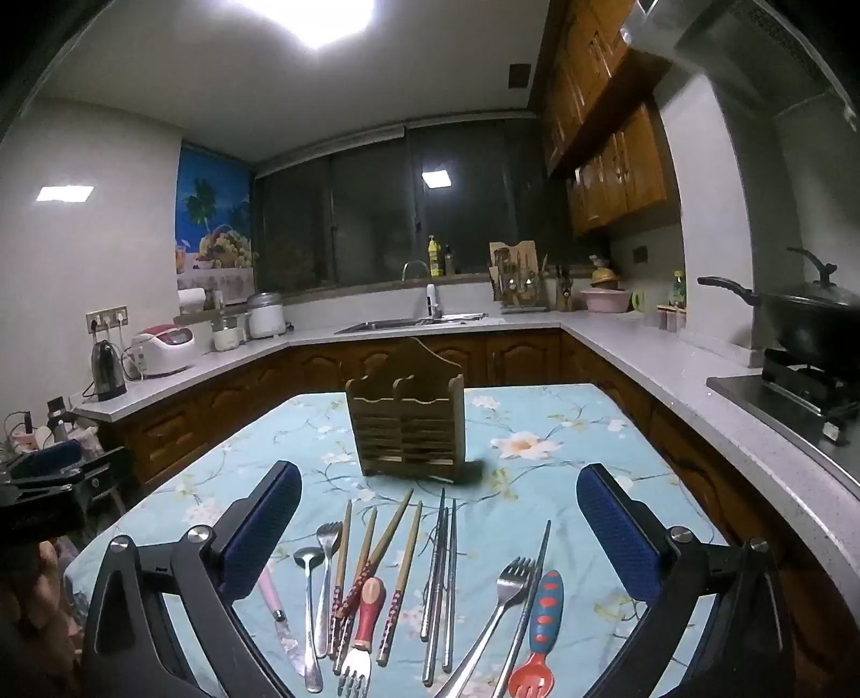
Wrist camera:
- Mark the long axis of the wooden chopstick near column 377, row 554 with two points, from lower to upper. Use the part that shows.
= column 340, row 618 and column 413, row 488
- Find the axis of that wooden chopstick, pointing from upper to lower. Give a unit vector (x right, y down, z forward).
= x=-0.25, y=0.18, z=-0.95
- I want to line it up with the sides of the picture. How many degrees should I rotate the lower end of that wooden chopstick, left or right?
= Turn it 29 degrees right.
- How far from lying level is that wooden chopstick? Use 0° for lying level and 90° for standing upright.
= 2 degrees.
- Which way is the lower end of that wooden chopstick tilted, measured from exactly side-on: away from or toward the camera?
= Toward.
